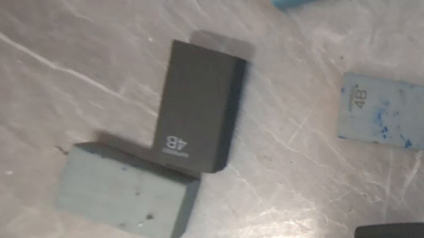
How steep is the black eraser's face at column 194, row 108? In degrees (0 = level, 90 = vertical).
1°
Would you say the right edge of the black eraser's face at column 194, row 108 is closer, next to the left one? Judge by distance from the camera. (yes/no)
yes
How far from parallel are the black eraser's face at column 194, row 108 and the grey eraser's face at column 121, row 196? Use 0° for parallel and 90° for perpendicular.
1°
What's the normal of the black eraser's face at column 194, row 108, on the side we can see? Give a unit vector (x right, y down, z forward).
x=-0.49, y=0.03, z=-0.87
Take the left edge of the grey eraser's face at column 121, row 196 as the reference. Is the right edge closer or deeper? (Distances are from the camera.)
closer
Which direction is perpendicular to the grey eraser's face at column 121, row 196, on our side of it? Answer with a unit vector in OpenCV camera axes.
x=-0.50, y=0.03, z=-0.87
